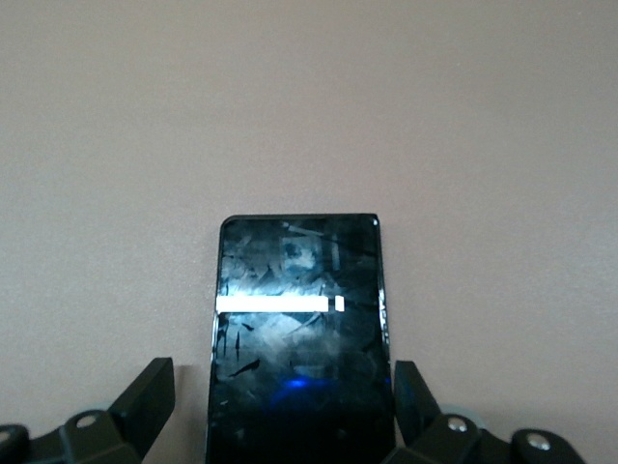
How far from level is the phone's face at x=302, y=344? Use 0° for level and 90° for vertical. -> 1°
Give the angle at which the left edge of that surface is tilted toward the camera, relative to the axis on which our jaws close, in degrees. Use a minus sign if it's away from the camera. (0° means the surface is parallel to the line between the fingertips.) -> 0
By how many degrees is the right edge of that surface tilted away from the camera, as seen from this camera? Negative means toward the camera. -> -2
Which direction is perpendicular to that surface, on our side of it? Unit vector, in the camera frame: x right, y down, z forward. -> (-0.01, -0.31, -0.95)
